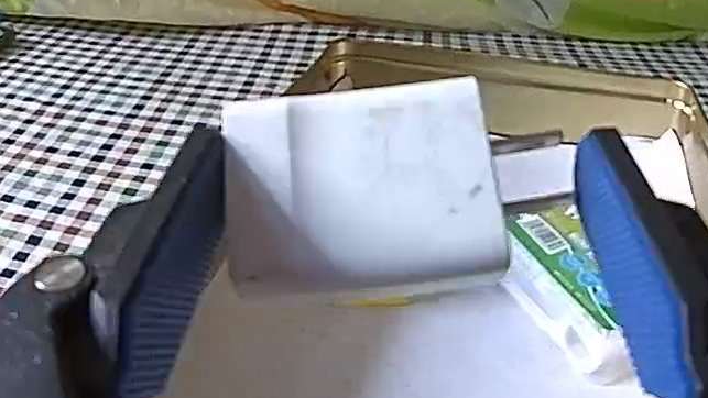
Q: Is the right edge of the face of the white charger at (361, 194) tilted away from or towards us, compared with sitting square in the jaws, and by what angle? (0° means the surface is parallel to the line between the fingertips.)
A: 0°
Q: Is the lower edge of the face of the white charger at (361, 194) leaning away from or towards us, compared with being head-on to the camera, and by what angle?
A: 13° towards
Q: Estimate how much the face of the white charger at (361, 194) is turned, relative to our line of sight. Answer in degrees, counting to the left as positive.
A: 3
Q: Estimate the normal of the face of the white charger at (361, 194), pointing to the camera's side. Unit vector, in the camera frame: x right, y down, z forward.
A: x=-0.06, y=-0.22, z=-0.97
